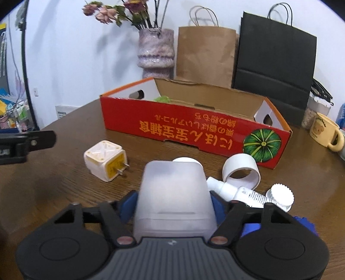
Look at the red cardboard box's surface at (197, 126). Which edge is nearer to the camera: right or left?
right

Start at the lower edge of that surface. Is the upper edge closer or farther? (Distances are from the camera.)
closer

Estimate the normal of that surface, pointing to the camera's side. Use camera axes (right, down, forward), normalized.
[-0.34, 0.51, -0.79]

